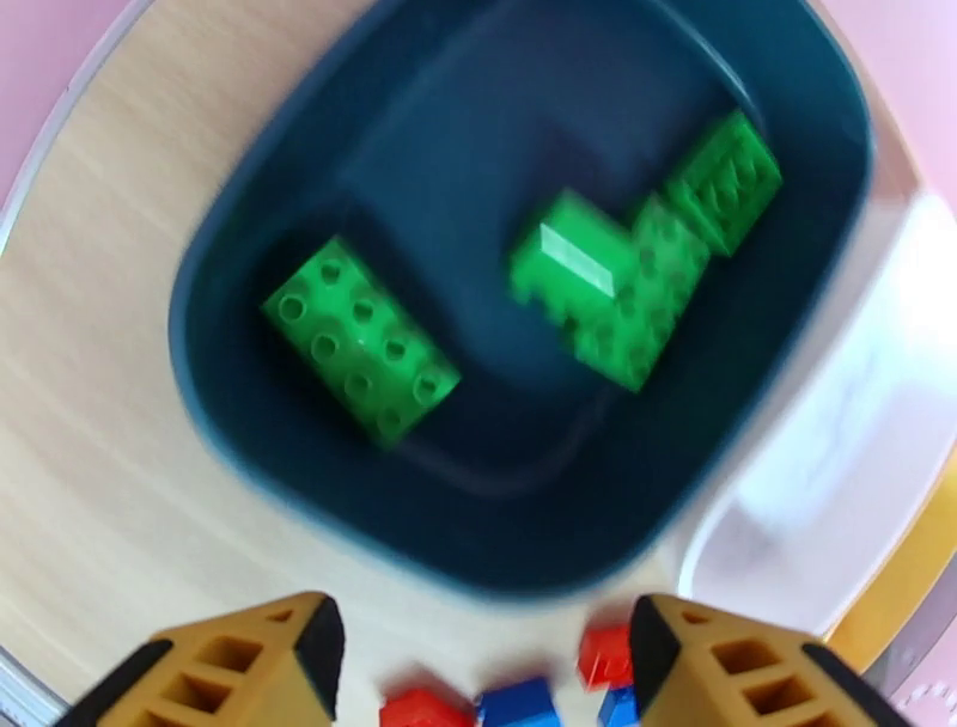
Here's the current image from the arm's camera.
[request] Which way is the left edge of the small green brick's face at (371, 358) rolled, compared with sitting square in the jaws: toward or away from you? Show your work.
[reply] Normal (right, down, forward): [0.14, 0.29, -0.95]
Line between the fingertips: [1.00, 0.00, 0.00]
Result: toward
